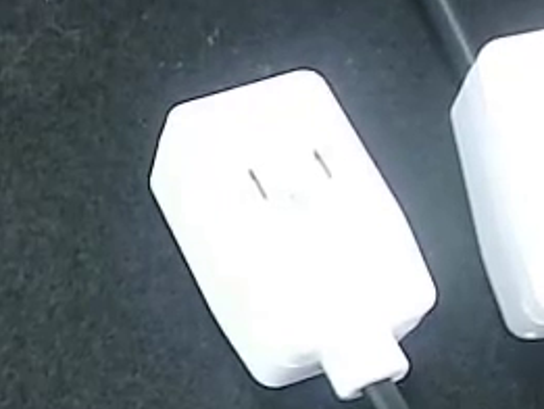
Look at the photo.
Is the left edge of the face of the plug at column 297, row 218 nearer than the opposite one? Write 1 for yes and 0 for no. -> 1
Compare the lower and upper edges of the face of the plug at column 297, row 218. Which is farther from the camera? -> upper
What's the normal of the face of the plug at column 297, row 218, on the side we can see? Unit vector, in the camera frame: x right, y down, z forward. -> (0.30, -0.45, -0.84)
